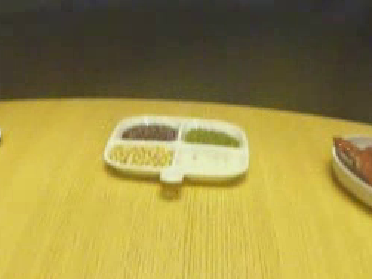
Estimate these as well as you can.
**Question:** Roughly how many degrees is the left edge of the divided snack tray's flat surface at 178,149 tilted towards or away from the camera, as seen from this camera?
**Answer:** Towards by 7 deg

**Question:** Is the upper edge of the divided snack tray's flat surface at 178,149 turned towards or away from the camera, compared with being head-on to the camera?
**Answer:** Away

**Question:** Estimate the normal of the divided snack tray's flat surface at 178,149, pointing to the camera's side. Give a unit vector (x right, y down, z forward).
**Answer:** x=0.06, y=-0.91, z=-0.42

